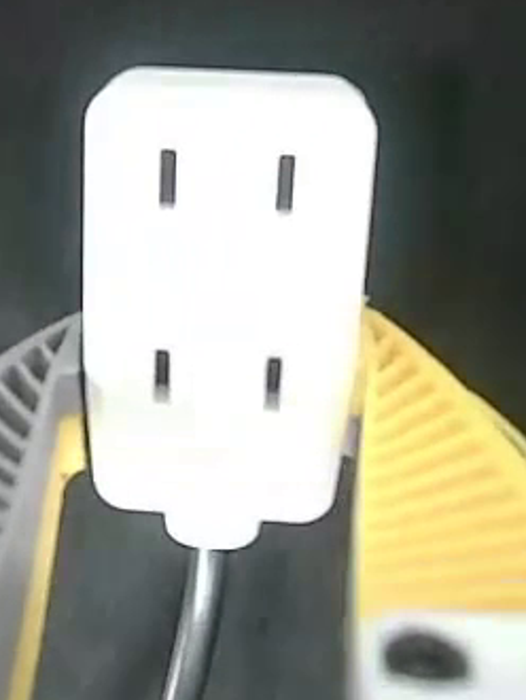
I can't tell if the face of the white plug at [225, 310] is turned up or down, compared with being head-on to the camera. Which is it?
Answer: Down
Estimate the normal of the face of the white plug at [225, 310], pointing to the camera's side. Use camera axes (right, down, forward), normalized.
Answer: (0.01, 0.48, -0.88)
